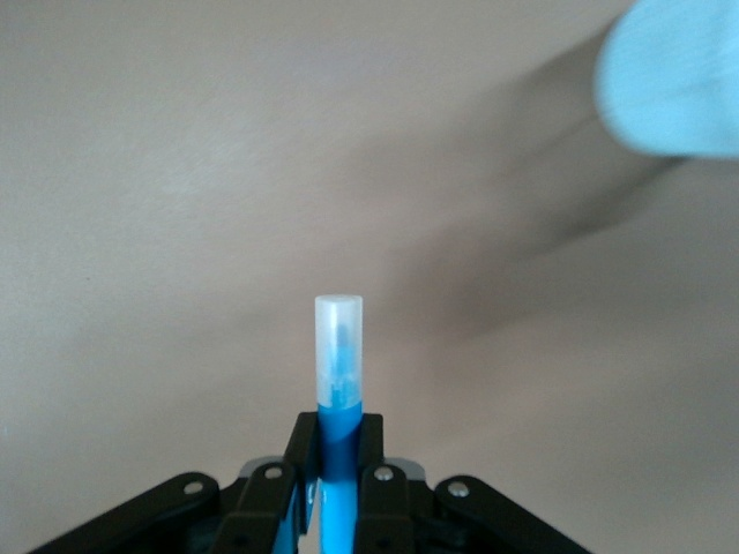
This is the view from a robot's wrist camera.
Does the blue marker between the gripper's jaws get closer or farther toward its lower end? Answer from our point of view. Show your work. Ends: lower (339, 553); upper (340, 295)
Axis, upper to lower (right, down, forward): (-0.01, 1.00, 0.08)
Result: farther
